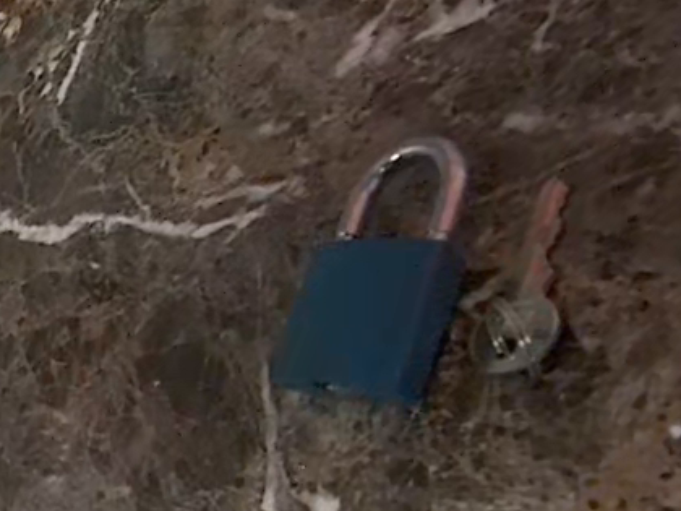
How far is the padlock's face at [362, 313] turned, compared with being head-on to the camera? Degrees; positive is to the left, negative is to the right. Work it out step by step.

Normal (right, down, forward): [-0.63, -0.37, -0.68]
Result: 41

